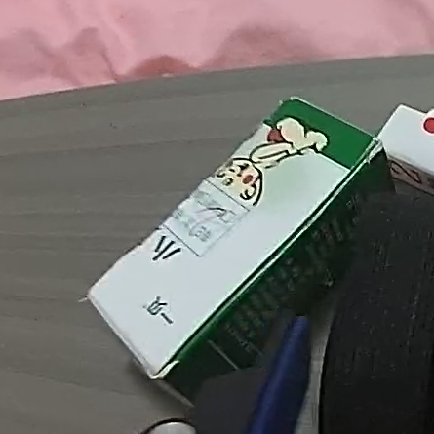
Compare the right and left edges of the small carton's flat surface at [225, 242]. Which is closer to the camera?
the right edge
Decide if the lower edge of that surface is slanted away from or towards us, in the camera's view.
towards us
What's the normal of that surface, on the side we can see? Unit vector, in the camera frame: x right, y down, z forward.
(-0.42, -0.59, -0.69)
